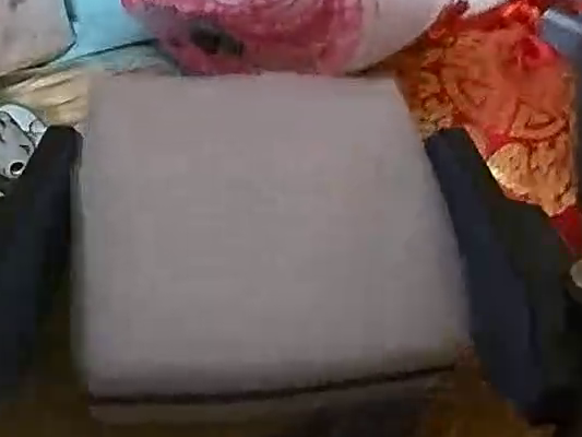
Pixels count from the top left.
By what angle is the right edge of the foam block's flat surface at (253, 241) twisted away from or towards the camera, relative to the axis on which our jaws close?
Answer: 3 deg away from the camera
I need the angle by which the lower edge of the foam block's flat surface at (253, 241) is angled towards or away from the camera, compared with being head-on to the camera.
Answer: 29 deg towards the camera
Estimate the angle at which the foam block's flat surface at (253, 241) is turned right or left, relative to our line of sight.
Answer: 4 deg right
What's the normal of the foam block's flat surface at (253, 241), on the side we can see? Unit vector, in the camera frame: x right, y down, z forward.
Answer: (0.10, -0.52, -0.85)
